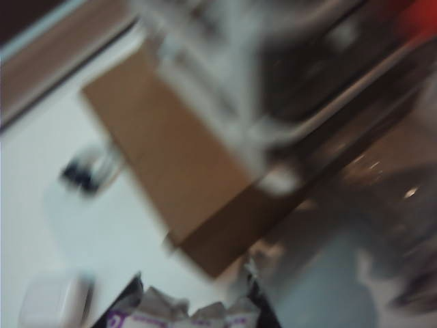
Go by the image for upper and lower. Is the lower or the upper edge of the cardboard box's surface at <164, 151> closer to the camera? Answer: The lower edge.
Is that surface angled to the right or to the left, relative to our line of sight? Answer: To the left.
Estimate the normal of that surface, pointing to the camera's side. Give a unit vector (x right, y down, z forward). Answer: (-0.22, -0.47, -0.86)
